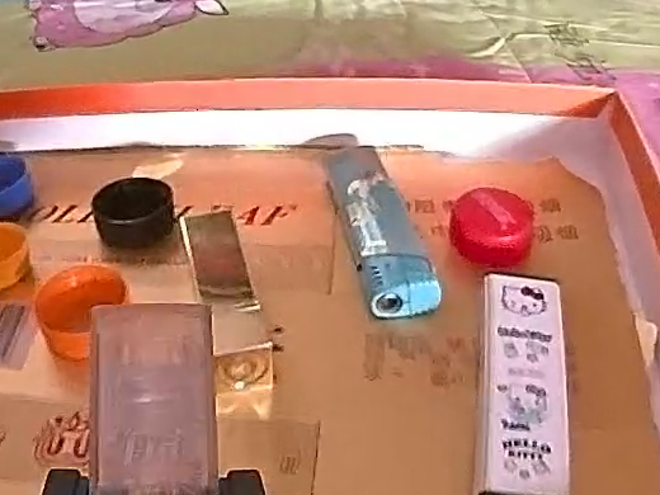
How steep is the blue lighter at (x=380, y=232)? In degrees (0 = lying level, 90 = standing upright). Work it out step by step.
Ends: lower (x=414, y=318); upper (x=344, y=146)
Axis, upper to lower (right, down, forward): x=0.20, y=0.62, z=-0.76
Up: x=-0.01, y=-0.74, z=-0.67
Result: 3°
